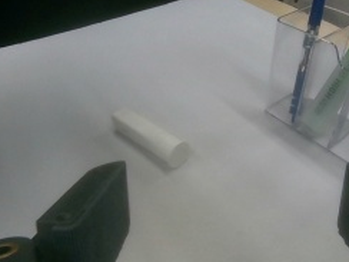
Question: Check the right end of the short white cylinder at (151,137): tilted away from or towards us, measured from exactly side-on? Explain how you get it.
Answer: Ends: right (186,159); left (114,113)
Axis, left to right (right, down, forward): (0.68, 0.40, -0.61)
Result: Towards us.

